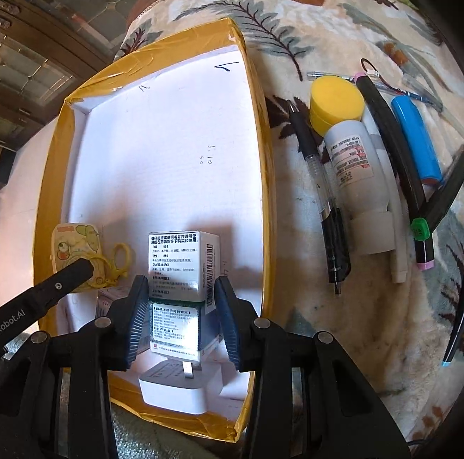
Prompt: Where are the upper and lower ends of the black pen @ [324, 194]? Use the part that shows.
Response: [287, 100] and [341, 293]

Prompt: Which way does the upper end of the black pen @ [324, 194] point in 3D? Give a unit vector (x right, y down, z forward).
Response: [-0.14, -0.97, 0.20]

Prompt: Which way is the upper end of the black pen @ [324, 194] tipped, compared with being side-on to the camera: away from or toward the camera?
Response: away

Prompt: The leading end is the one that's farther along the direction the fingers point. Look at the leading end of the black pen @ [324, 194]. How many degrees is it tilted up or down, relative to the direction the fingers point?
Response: up by 62°

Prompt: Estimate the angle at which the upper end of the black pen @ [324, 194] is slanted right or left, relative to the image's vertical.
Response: left by 15°

